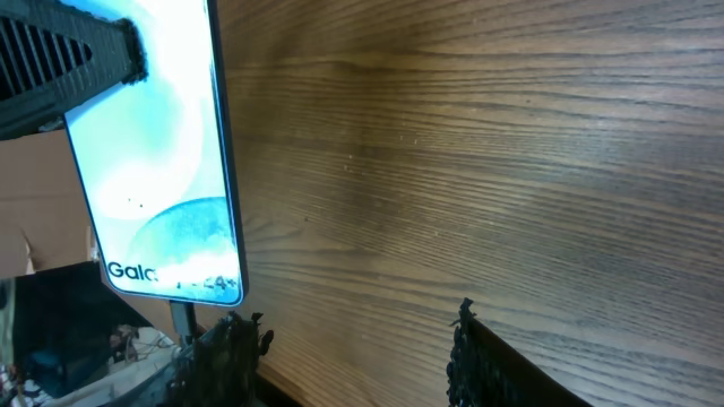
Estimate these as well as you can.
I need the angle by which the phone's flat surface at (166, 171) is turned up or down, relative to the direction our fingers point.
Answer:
up by 4°
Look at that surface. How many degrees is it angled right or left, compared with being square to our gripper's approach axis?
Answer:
left by 10°
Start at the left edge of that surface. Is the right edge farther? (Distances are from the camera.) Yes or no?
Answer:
no
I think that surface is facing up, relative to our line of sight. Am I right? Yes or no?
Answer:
no
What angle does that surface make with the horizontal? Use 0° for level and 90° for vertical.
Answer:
30°
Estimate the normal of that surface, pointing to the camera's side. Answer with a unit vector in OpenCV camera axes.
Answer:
(-0.17, 0.34, -0.92)
